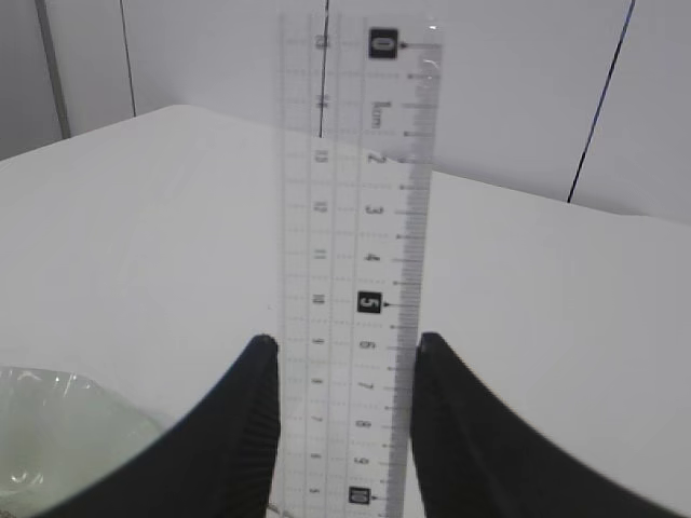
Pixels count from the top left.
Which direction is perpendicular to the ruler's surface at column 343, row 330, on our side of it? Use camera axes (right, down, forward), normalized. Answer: (-0.14, 0.32, -0.94)
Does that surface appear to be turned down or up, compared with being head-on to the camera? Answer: down
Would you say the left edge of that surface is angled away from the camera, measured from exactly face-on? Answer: yes
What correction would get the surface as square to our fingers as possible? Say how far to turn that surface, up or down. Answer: turn it 8 degrees down
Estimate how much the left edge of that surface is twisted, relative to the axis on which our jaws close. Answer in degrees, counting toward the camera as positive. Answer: -9
